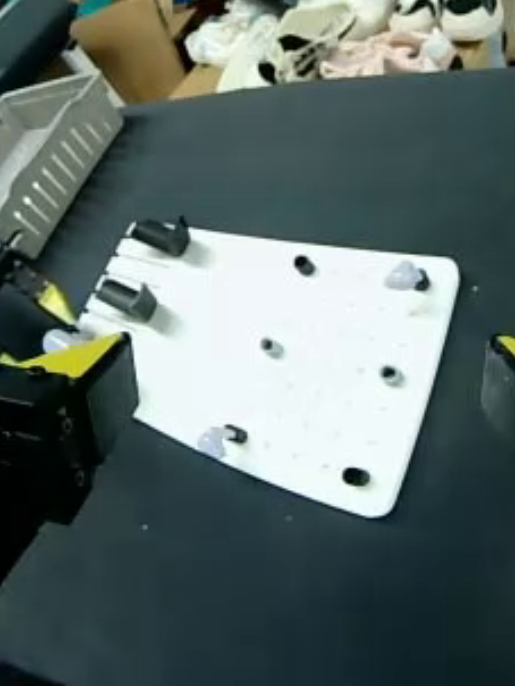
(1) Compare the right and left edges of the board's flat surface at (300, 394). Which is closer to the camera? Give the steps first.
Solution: Normal (right, down, forward): [-0.47, -0.35, -0.81]
Result: right
